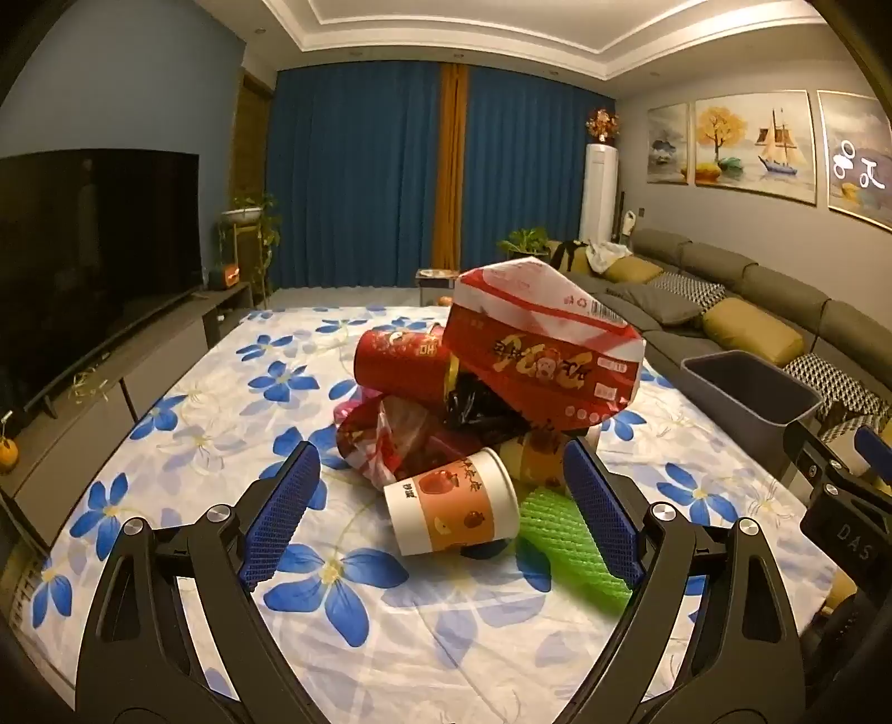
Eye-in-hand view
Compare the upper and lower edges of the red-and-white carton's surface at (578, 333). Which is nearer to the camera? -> lower
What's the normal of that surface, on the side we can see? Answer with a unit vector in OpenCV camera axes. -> x=-0.10, y=-0.11, z=-0.99
